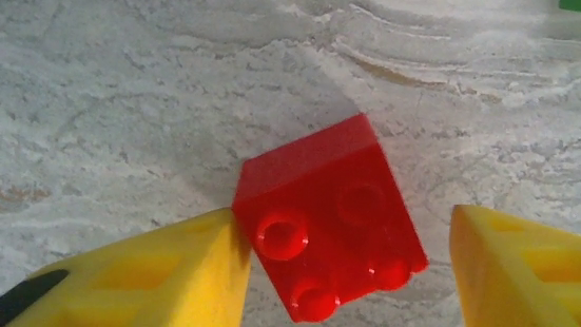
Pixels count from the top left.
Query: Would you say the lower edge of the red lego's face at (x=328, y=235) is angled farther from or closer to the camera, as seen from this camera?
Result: farther
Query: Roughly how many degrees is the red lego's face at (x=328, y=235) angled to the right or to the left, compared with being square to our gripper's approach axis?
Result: 5 deg right
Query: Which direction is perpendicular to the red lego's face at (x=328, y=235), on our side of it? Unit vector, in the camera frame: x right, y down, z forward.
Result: [-0.06, 0.33, -0.94]
